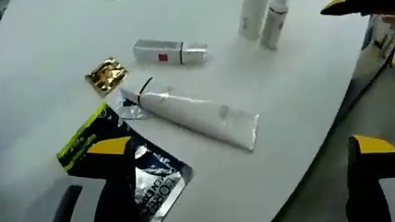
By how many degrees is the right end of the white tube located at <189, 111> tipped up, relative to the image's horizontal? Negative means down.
-22

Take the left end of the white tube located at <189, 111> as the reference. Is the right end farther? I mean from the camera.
No

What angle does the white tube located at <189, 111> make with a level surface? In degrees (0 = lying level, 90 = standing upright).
7°

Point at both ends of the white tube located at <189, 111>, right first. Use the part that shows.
<257, 135> and <124, 81>

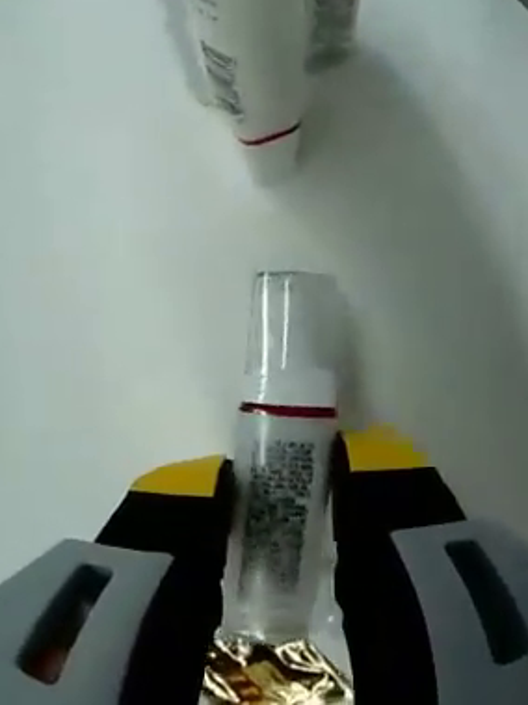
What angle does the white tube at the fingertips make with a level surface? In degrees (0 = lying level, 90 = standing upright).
4°

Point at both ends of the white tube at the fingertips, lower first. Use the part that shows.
<266, 640> and <296, 272>

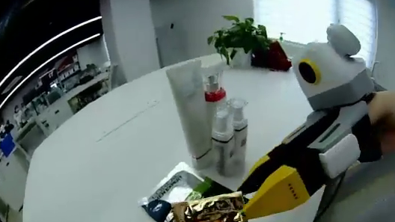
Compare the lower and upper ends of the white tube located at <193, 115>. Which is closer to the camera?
Upper

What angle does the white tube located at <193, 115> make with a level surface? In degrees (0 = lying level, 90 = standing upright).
87°

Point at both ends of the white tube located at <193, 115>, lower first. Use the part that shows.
<205, 167> and <182, 63>

